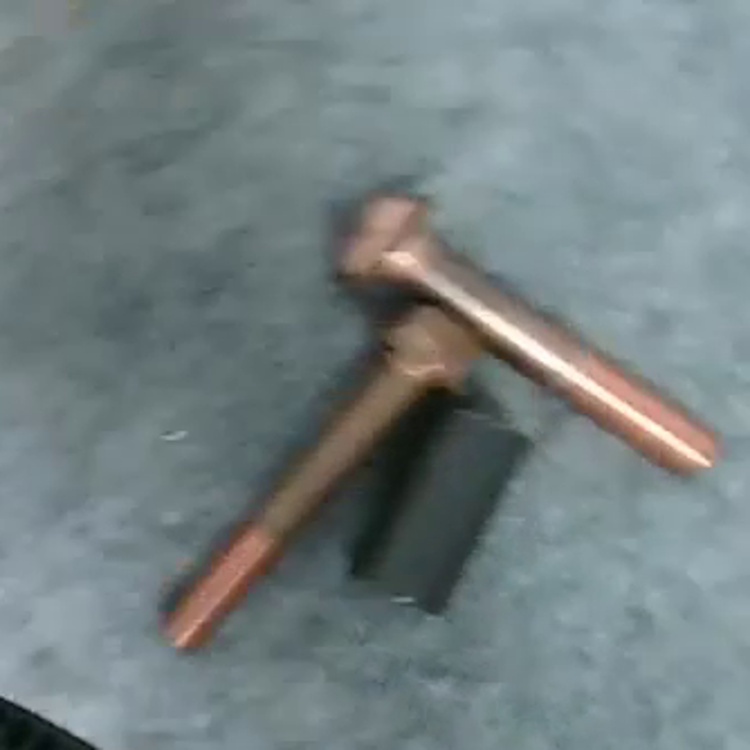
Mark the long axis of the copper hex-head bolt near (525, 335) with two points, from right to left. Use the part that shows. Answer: (708, 465) and (357, 216)
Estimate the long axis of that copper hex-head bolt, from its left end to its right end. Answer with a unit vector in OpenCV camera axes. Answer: x=0.79, y=0.60, z=0.11
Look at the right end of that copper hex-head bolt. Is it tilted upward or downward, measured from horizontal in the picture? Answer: Down.
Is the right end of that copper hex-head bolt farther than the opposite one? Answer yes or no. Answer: Yes.
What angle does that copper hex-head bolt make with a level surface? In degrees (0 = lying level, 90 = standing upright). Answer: 3°.
